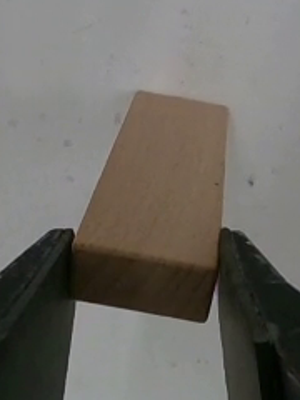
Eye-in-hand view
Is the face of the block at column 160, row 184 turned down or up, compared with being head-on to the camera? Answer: up
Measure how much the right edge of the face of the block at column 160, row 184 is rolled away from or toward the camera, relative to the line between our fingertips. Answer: 7 deg away
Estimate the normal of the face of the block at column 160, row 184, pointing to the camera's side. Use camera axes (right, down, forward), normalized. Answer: x=0.10, y=-0.86, z=-0.51
